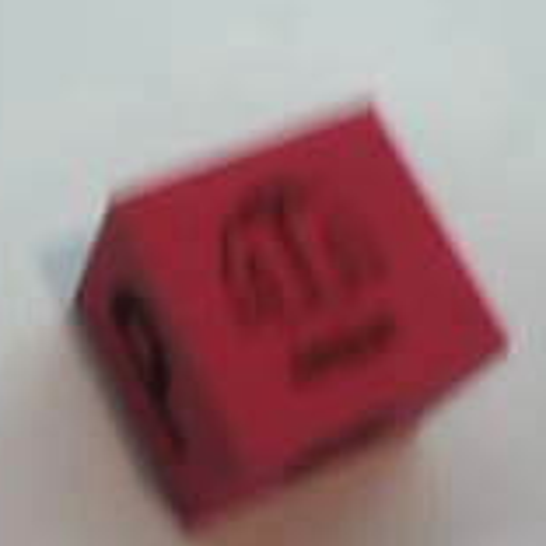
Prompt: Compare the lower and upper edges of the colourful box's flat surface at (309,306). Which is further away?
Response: The upper edge

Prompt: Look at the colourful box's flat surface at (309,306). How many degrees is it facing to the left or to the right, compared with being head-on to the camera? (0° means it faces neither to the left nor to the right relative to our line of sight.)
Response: 15 degrees to the right

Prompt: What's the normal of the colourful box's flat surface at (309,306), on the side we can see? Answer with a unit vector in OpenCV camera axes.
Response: x=0.22, y=-0.35, z=-0.91

